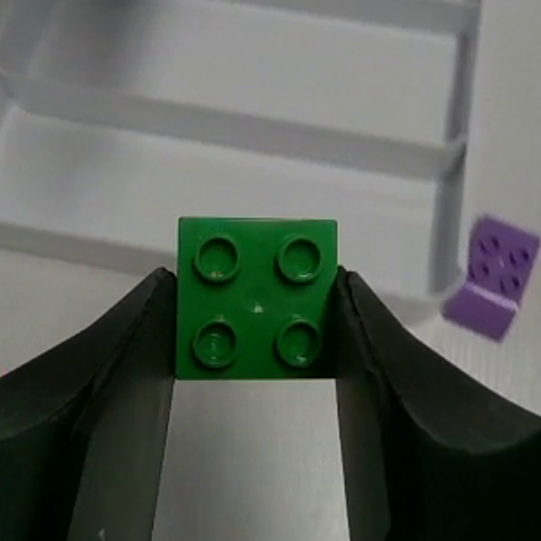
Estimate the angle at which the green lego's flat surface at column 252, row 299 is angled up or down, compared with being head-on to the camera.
1° up
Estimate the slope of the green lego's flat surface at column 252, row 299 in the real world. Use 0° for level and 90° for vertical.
16°
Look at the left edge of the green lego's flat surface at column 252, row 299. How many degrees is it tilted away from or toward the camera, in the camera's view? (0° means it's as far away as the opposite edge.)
1° toward the camera
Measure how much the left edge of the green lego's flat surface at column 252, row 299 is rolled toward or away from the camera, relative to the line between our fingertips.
4° toward the camera
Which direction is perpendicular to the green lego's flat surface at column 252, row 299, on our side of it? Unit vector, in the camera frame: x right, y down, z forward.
(0.05, -0.05, -1.00)
